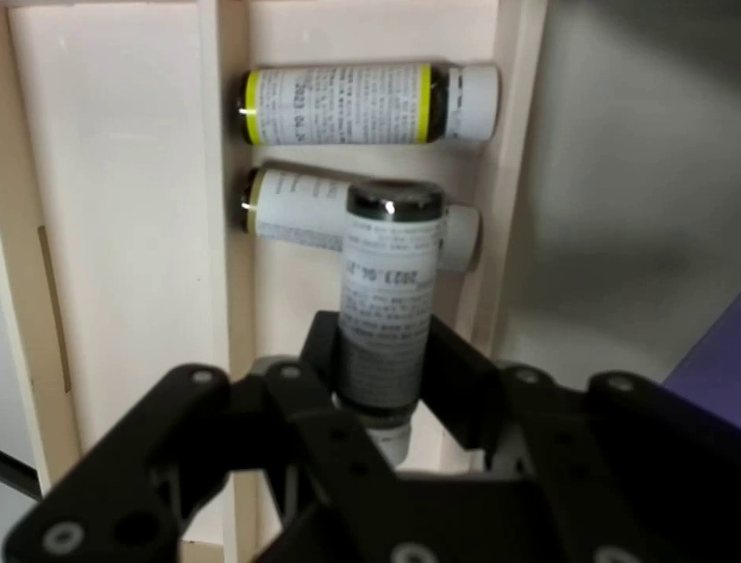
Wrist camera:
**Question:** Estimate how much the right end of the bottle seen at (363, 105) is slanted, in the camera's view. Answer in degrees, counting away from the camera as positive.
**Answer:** -3

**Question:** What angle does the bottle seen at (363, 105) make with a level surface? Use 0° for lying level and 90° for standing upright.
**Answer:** 1°

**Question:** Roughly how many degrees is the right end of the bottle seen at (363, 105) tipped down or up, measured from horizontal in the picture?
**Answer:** 2° up

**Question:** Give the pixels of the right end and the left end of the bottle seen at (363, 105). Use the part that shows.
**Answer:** (498, 102) and (236, 109)

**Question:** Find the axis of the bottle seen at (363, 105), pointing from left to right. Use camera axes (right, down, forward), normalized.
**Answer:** x=1.00, y=0.03, z=-0.03

